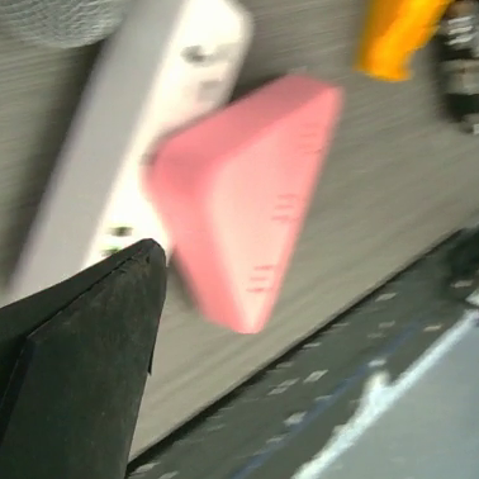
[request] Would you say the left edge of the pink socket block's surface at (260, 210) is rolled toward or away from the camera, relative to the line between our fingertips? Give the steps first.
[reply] Normal (right, down, forward): [0.84, 0.33, -0.43]
Line between the fingertips: [0.98, 0.01, -0.18]
Result: Toward
